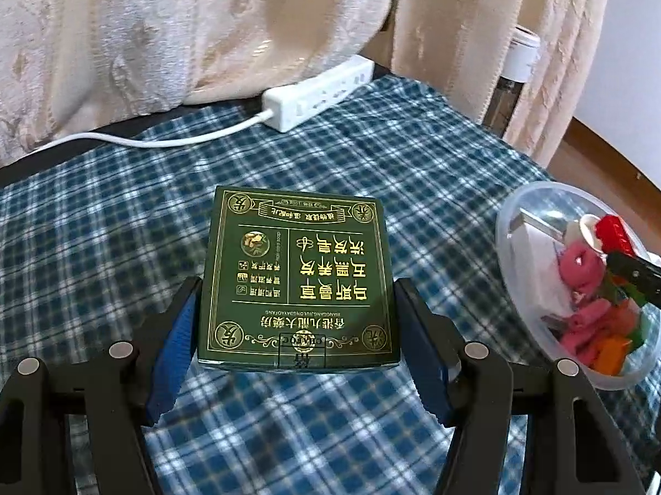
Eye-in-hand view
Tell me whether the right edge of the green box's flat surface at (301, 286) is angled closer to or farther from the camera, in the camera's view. Farther.
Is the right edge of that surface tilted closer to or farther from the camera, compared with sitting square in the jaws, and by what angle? 8 degrees farther.
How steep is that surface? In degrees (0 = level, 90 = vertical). 15 degrees.
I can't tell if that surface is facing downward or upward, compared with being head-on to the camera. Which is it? Up.
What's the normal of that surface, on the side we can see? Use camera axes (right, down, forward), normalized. (0.24, -0.40, -0.88)
